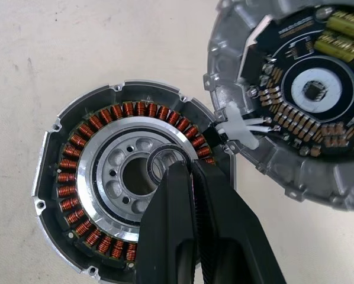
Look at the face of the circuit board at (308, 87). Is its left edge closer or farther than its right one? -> Farther
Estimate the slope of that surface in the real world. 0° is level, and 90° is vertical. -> 72°
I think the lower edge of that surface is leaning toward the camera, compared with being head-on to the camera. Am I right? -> No
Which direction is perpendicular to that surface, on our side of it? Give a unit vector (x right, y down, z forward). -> [-0.67, 0.40, -0.63]
